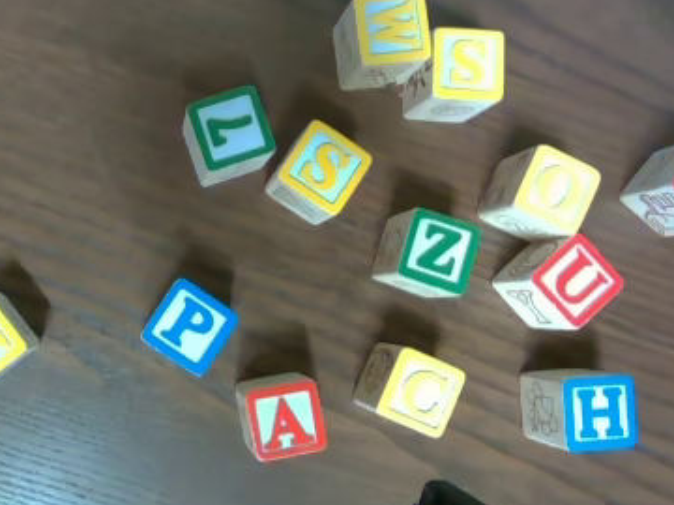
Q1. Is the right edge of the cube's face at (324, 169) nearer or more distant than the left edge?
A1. More distant.

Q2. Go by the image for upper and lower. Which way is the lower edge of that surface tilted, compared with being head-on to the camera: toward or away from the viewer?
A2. Toward the viewer.

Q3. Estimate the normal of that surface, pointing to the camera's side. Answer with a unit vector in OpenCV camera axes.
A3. [0.29, -0.08, -0.95]

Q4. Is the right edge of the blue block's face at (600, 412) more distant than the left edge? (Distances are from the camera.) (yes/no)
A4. Yes.

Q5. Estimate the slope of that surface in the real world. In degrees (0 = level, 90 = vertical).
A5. 0 deg.

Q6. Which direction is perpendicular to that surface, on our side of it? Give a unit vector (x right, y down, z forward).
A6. [0.30, -0.09, -0.95]

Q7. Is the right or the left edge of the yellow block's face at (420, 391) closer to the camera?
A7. The left edge.

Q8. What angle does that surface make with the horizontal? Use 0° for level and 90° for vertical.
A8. 0 deg.

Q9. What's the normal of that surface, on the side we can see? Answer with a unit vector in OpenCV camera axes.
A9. [0.30, -0.09, -0.95]

